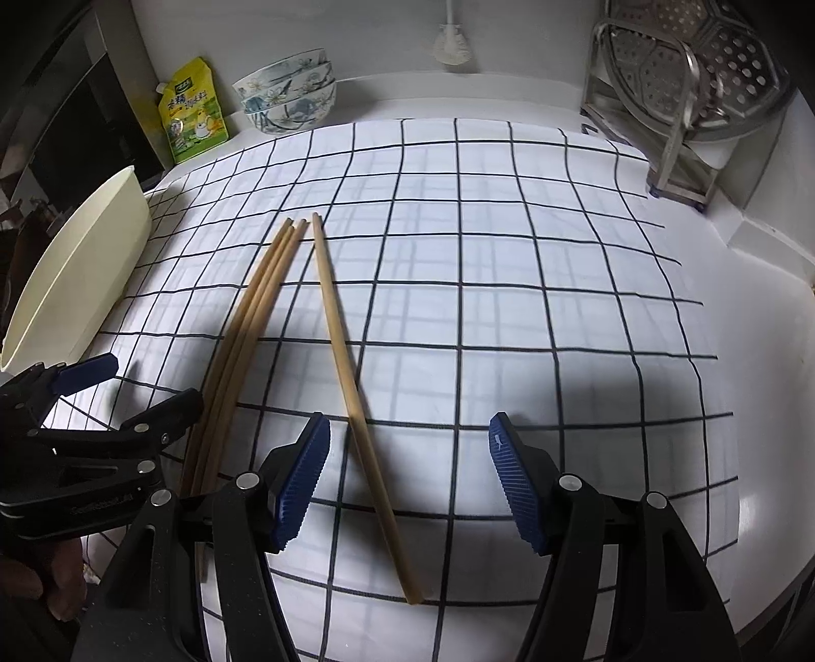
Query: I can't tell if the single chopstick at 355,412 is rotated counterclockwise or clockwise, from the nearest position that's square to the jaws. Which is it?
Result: Counterclockwise.
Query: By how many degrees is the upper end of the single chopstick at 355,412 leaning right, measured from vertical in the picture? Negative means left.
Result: -14
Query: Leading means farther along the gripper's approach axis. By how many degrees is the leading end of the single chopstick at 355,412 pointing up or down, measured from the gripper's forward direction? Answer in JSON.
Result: {"direction": "up", "degrees": 46}
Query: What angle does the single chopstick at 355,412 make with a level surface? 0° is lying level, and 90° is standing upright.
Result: 1 deg.
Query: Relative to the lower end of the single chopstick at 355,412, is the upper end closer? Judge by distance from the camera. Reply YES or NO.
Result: NO
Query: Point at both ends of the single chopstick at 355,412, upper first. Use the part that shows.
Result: 314,213 and 415,604
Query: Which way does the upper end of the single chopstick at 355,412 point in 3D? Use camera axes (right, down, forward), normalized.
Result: x=-0.29, y=-0.81, z=0.50
